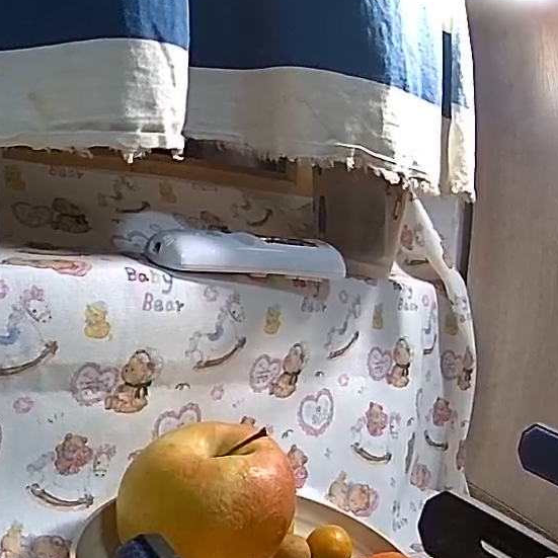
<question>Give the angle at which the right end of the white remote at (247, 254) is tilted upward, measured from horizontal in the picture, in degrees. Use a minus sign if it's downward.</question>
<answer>-5</answer>
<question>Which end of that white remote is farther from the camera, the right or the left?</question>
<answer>right</answer>
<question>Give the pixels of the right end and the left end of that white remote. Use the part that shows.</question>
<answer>(347, 265) and (146, 246)</answer>
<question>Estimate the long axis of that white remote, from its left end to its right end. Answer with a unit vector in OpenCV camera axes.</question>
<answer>[0.79, 0.05, 0.61]</answer>
